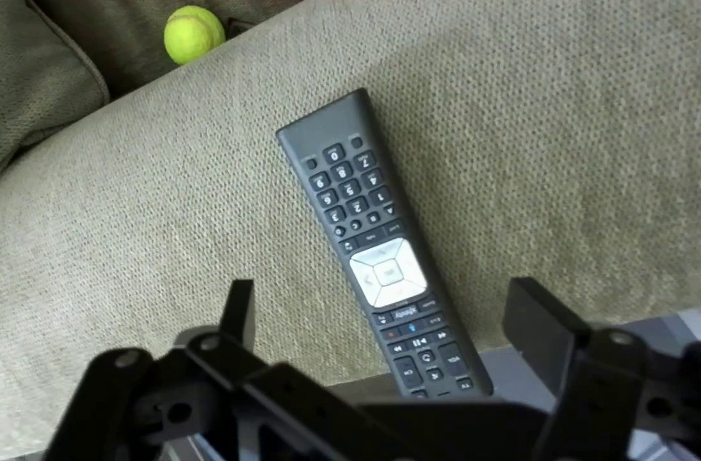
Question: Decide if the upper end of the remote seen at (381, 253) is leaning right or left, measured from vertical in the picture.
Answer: Left

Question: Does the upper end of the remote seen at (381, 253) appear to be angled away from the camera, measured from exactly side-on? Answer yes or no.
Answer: No

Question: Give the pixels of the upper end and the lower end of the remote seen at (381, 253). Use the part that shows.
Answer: (316, 109) and (452, 408)

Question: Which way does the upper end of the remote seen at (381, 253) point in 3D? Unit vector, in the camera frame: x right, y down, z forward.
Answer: (-0.41, -0.88, -0.24)

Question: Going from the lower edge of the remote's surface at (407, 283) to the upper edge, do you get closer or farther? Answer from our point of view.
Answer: Closer

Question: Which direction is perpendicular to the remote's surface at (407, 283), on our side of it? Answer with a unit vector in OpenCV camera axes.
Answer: (-0.06, 0.28, -0.96)

